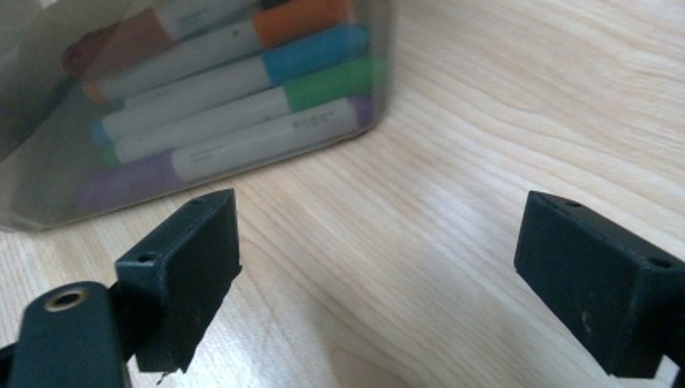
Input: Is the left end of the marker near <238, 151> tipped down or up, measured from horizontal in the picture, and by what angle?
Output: down by 18°
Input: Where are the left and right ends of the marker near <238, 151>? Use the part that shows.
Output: <76, 204> and <373, 107>
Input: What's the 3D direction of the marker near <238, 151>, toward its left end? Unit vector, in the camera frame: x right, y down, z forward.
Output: [-0.95, 0.30, 0.05]
